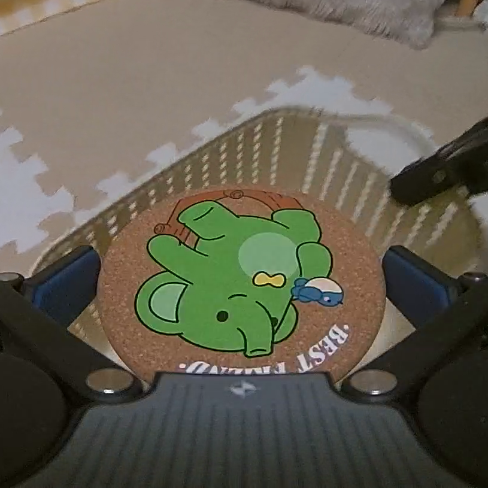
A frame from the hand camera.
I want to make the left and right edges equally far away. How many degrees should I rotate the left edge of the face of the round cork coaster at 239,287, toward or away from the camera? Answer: Turn it away from the camera by 1°.
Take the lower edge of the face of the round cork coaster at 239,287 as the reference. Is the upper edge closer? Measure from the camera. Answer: Nope.
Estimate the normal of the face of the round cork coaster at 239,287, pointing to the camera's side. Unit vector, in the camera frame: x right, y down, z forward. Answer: (0.03, -0.63, -0.78)
